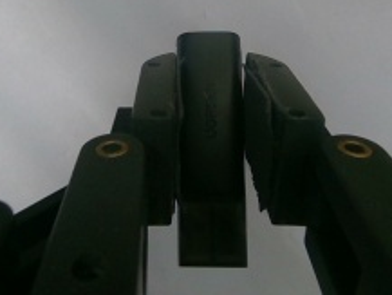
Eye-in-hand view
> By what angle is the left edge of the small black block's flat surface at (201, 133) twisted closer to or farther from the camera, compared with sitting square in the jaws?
farther by 1°
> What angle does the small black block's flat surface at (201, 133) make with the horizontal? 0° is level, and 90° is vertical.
9°
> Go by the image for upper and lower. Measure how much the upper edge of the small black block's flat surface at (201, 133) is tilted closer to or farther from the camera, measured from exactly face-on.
farther by 8°
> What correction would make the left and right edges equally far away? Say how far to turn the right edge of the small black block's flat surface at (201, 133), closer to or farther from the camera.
turn it closer to the camera by 2°
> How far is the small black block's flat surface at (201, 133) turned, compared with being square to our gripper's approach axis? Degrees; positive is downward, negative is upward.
-34
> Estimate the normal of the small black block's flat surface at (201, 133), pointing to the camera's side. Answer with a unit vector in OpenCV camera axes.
[0.02, -0.10, -0.99]
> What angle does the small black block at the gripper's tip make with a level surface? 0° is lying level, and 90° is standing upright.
8°
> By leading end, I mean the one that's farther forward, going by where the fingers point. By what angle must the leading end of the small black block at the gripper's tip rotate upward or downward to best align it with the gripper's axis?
turn it down by 56°
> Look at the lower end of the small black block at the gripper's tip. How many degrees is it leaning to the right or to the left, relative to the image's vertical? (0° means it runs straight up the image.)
right by 1°
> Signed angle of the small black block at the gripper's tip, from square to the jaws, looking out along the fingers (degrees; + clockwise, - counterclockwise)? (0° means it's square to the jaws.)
0
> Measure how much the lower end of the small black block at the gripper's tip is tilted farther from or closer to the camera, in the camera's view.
closer by 7°
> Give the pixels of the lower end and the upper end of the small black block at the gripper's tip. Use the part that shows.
(213, 266) and (209, 32)
